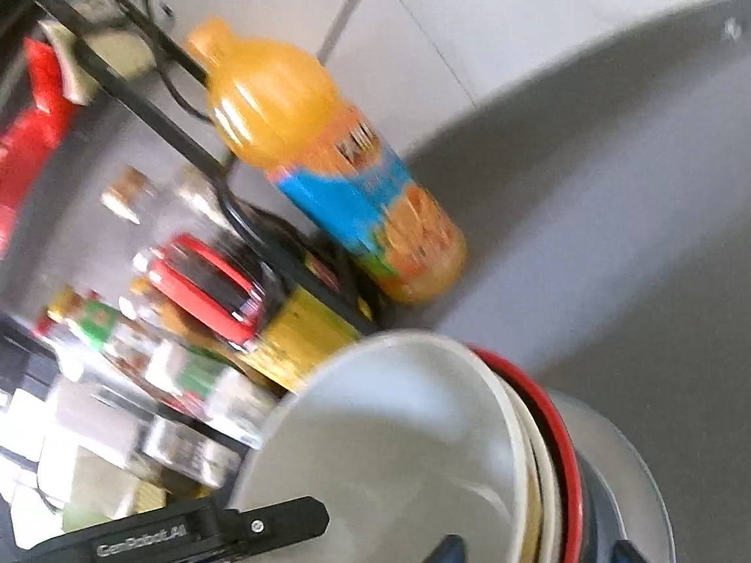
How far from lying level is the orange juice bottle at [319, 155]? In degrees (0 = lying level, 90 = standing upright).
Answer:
86°
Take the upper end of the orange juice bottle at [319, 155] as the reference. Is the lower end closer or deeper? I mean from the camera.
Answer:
Deeper
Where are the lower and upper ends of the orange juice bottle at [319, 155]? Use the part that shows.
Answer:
[448, 288] and [193, 31]
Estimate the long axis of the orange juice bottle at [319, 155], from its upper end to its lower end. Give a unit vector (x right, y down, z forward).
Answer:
[0.66, 0.61, 0.45]
